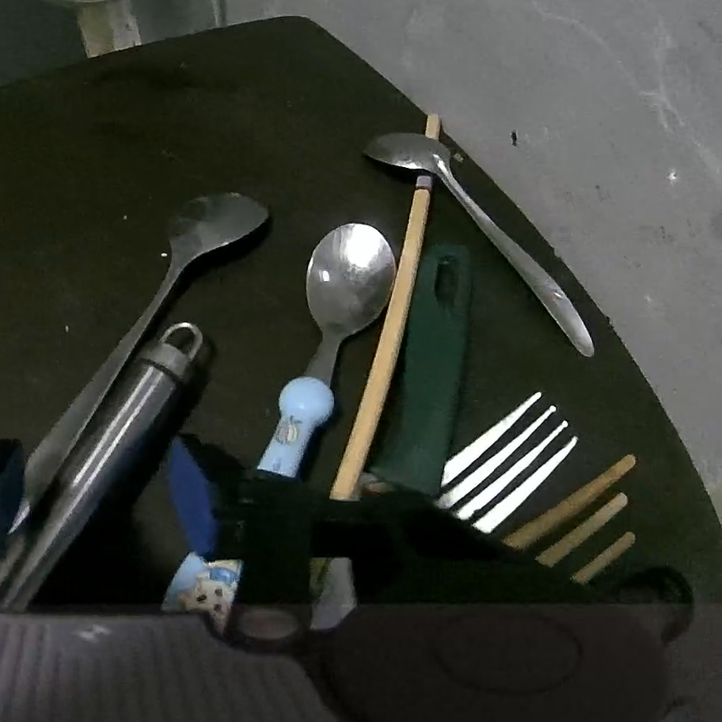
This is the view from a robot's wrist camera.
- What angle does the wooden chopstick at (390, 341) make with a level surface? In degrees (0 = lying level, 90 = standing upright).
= 2 degrees
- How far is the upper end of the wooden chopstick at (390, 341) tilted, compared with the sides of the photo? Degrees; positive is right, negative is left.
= 15
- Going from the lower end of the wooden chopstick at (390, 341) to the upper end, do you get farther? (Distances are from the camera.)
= Yes
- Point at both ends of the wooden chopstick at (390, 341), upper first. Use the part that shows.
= (425, 178) and (339, 500)
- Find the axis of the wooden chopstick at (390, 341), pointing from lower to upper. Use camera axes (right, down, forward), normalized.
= [0.24, -0.76, 0.61]
